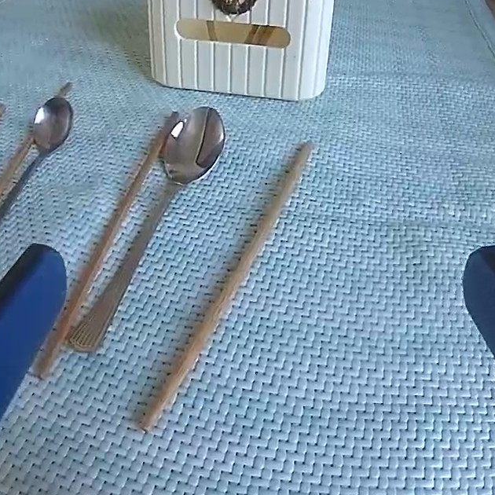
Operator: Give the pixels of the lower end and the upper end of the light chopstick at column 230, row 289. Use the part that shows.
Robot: column 144, row 429 and column 312, row 143
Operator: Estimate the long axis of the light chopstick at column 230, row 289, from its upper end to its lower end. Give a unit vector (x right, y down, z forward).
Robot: [-0.38, 0.66, -0.64]
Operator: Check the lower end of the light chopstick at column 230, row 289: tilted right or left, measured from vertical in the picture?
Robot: Left.
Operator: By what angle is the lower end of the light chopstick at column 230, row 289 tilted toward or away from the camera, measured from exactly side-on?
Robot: Toward by 40 degrees.
